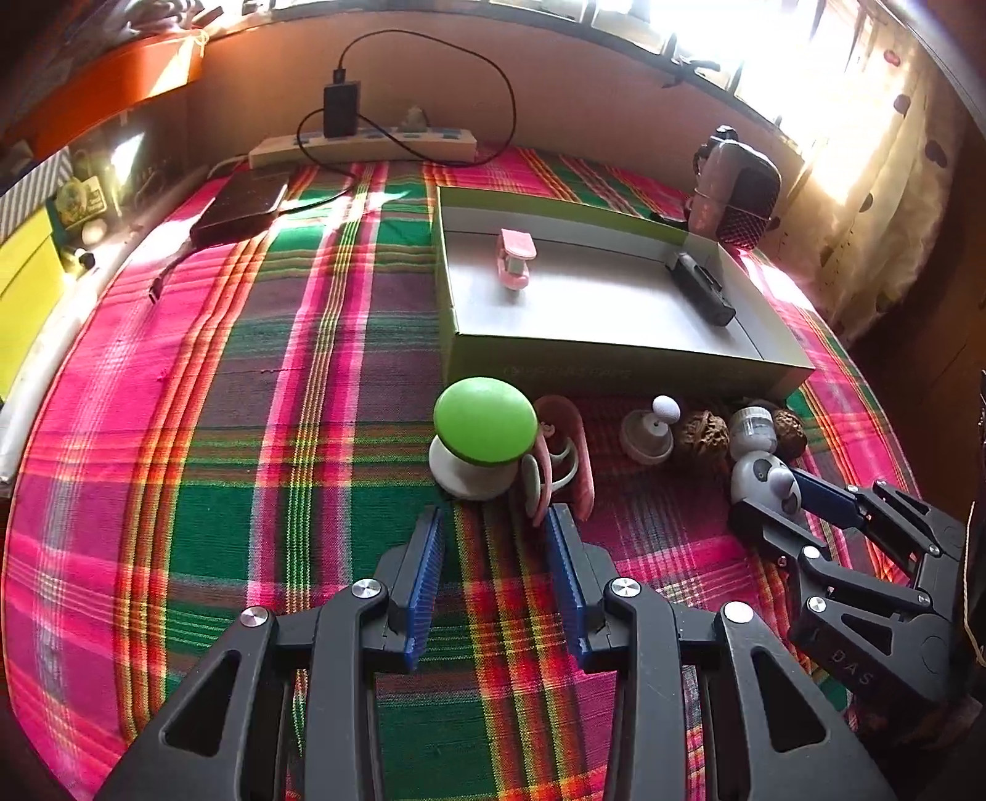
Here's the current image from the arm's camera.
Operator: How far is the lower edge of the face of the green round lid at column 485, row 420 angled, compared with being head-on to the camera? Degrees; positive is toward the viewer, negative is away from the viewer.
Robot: 31
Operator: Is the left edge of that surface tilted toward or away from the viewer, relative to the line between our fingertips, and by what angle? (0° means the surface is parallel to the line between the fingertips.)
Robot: Toward the viewer by 10°
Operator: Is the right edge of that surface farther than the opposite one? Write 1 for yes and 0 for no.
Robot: 1
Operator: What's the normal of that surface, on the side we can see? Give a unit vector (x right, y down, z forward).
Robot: x=0.19, y=-0.56, z=-0.81
